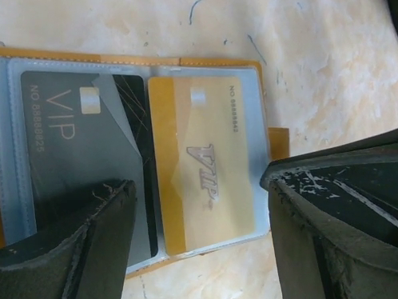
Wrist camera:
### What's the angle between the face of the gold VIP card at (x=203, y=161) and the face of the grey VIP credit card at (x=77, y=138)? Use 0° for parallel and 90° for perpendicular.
10°

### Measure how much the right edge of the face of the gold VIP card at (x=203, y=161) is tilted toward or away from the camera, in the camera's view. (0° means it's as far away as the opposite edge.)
Away by 32°

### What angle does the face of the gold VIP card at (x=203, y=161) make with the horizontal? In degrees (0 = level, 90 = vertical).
9°

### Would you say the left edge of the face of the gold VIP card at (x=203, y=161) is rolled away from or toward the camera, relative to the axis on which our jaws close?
Toward

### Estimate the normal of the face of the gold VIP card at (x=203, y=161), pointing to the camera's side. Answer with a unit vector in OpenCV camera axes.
(0.51, -0.01, -0.86)

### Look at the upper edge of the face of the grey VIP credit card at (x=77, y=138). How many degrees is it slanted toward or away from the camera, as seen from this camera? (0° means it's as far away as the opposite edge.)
Away by 2°

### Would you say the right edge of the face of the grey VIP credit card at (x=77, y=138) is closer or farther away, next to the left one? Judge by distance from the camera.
Farther away

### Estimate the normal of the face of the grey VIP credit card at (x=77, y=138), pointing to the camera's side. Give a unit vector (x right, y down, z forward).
(0.65, 0.00, -0.76)

